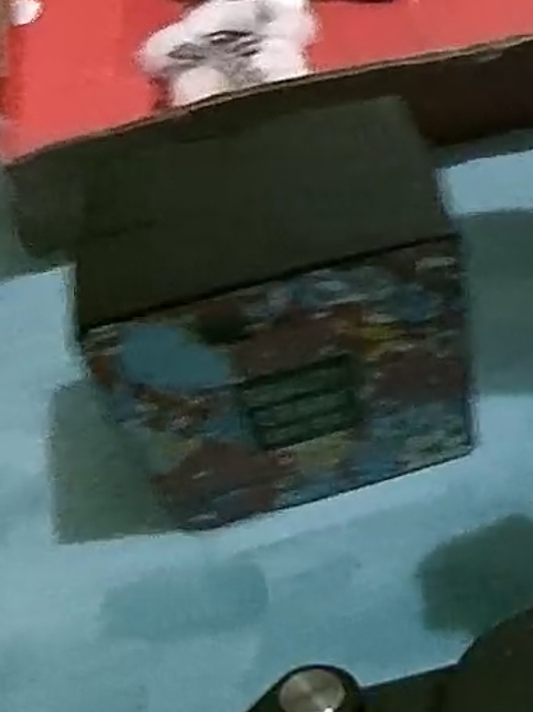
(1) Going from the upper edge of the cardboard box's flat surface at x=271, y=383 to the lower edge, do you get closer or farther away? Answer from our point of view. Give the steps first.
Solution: Normal (right, down, forward): x=0.15, y=0.75, z=-0.64
Result: farther away
